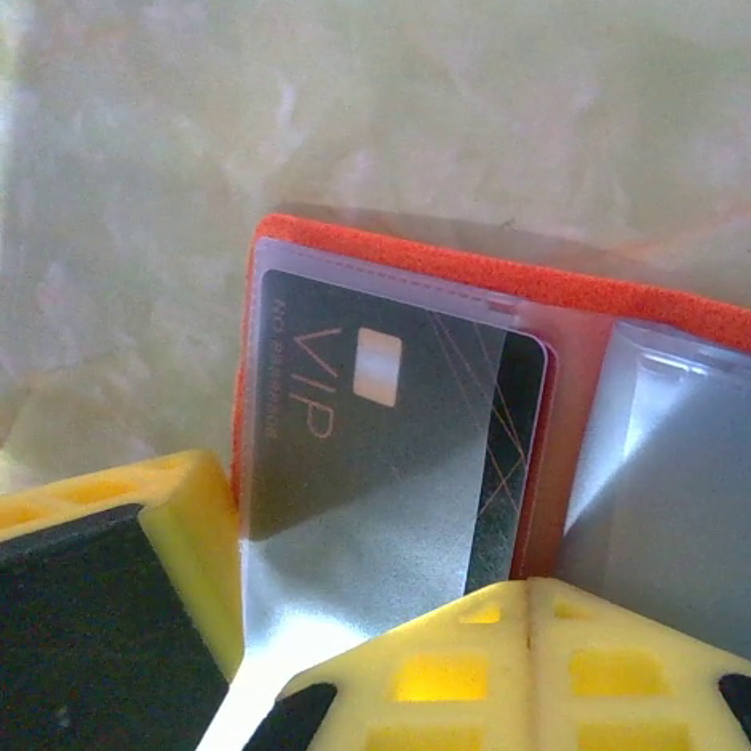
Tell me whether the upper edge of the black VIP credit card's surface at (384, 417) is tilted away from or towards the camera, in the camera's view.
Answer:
Towards.
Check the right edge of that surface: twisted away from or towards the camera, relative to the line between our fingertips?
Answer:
Towards.
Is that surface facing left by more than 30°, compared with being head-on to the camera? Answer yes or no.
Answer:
Yes.
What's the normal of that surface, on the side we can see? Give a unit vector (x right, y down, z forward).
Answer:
[-0.62, 0.18, -0.76]
